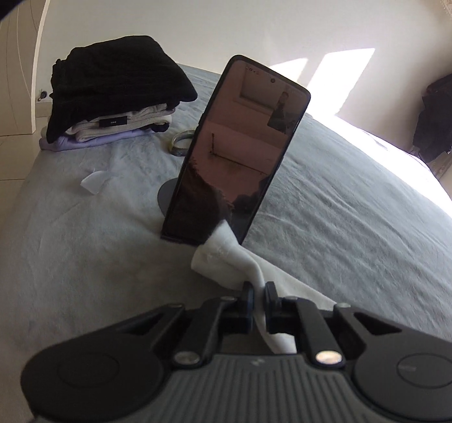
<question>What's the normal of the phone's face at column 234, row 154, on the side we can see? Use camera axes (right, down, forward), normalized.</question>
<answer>[0.15, 0.39, -0.91]</answer>
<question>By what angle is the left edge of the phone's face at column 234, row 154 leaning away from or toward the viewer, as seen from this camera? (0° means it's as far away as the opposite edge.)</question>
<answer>toward by 11°</answer>
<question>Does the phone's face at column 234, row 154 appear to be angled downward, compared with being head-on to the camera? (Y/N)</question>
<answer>Y</answer>
